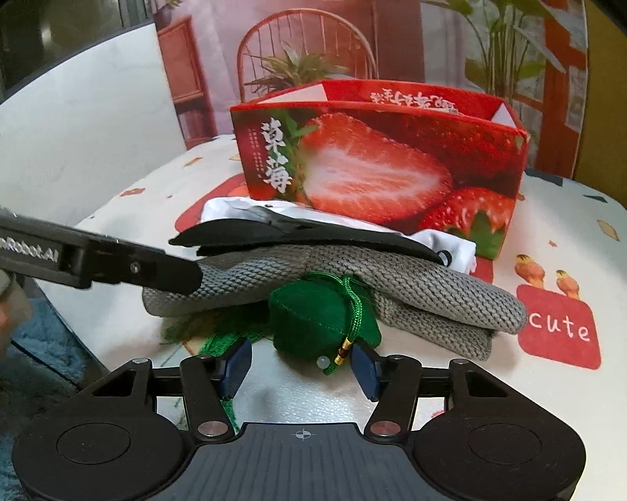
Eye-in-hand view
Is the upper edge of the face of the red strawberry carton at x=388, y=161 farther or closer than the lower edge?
closer
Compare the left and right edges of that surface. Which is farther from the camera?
the left edge
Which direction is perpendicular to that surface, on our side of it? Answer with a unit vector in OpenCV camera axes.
(-0.51, 0.58, -0.64)
